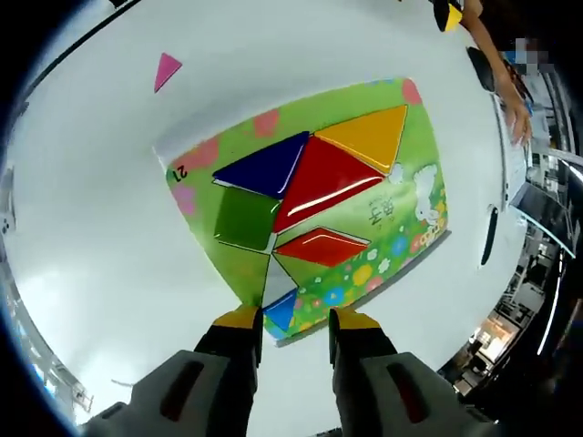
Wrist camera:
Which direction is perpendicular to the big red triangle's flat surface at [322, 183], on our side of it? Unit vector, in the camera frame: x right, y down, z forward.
[0.22, 0.24, -0.95]
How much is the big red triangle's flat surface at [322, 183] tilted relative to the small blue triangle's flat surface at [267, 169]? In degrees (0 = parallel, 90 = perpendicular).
0 deg
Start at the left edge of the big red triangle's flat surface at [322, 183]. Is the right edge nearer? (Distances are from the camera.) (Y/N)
N
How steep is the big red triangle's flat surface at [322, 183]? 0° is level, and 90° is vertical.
1 deg
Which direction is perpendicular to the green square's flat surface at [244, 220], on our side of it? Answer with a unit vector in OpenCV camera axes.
[0.21, 0.24, -0.95]
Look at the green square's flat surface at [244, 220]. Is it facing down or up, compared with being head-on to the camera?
down
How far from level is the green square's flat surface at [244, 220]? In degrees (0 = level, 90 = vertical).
1 deg
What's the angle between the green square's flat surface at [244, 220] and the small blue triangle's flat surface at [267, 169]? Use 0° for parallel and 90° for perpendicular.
1 deg
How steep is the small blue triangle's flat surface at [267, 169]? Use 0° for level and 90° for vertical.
1 deg
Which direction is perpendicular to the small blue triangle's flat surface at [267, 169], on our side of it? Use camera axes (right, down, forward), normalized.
[0.22, 0.23, -0.95]
